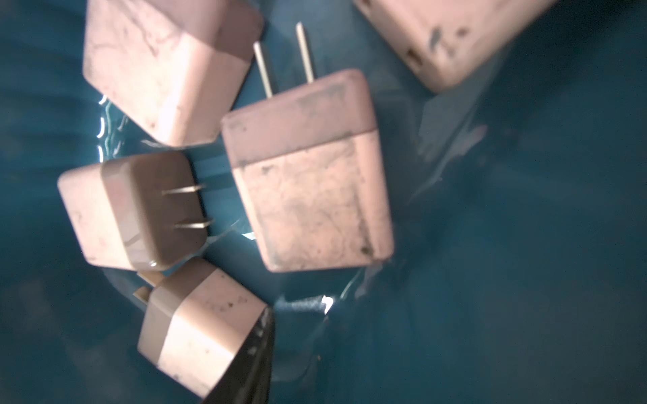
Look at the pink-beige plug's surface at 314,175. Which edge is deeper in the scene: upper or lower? The lower edge
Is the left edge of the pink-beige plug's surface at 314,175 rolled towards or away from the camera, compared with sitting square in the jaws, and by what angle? 12° away from the camera
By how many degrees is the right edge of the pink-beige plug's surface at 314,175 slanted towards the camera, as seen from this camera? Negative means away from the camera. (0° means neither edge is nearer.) 14
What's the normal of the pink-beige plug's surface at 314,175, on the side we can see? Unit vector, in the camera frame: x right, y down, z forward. (-0.19, 0.30, -0.93)
